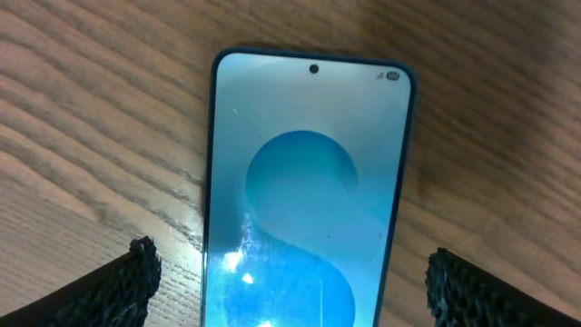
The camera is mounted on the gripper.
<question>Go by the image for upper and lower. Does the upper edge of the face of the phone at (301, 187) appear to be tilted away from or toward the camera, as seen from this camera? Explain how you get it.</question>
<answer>Normal (right, down, forward): (-0.05, 0.16, -0.99)
Result: Toward the camera.</answer>
